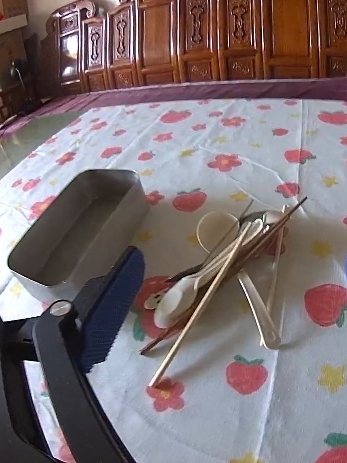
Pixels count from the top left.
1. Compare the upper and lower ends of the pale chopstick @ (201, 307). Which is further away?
the upper end
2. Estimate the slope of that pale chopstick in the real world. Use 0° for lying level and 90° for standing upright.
12 degrees
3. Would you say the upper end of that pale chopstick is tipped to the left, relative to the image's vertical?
no
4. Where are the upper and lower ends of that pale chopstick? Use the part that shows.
(250, 224) and (150, 386)
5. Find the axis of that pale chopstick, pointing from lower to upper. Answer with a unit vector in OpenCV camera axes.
(0.57, -0.77, 0.29)
